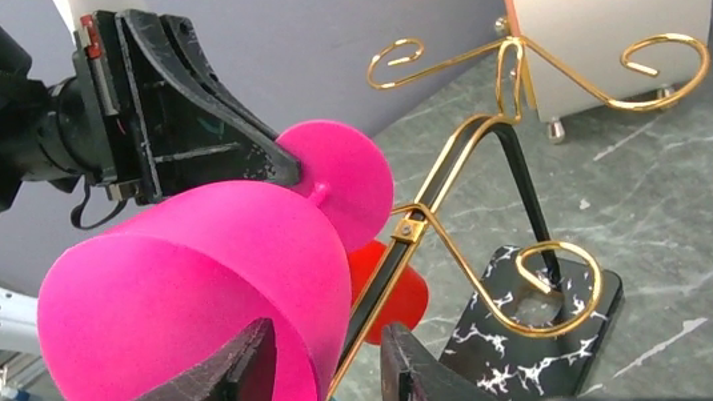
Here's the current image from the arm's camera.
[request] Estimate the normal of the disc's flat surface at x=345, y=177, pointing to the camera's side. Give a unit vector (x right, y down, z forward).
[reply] x=-0.03, y=0.37, z=-0.93
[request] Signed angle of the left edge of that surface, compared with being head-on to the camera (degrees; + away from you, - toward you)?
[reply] 3
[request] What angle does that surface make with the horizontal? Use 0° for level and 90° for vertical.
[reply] 64 degrees.
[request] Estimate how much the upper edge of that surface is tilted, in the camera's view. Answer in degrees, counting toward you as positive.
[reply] 19
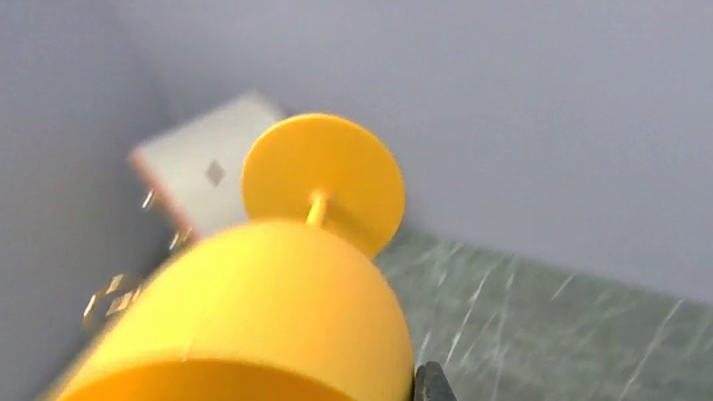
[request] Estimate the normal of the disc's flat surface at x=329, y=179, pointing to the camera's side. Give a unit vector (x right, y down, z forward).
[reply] x=-0.05, y=0.28, z=-0.96
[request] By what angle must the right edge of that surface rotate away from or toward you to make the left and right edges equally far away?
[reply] Turn it 6 degrees away from me.
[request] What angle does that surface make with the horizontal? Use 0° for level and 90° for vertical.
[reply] 62 degrees.
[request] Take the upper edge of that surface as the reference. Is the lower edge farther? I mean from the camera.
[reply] Yes.
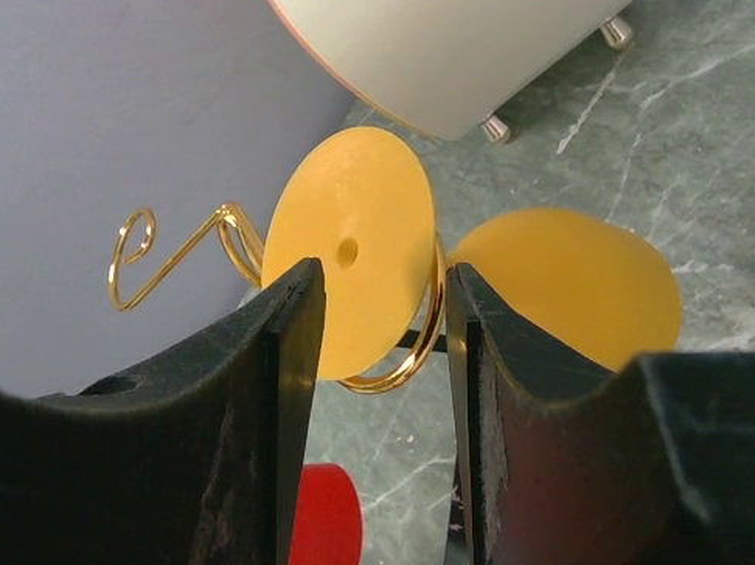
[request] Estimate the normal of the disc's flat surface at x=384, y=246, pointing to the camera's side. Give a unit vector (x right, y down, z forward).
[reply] x=-0.65, y=-0.15, z=-0.74
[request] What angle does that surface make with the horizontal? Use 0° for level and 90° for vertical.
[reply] 4 degrees.
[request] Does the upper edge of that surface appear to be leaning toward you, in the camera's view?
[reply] No.
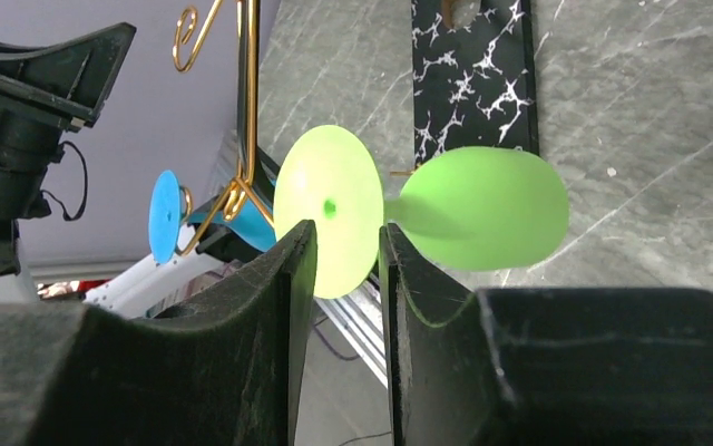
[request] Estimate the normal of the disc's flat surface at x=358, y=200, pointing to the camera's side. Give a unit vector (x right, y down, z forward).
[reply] x=-0.70, y=0.03, z=-0.71
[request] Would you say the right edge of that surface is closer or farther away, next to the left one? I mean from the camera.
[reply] Closer.
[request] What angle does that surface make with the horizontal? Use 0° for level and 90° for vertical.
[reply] 3 degrees.
